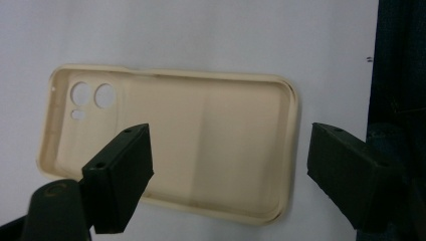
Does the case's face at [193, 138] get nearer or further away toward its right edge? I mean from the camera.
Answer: Nearer
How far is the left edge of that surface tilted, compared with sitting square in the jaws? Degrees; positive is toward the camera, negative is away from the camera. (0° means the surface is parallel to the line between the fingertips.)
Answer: -13
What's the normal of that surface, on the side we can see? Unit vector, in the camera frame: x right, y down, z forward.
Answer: (-0.23, -0.07, -0.97)
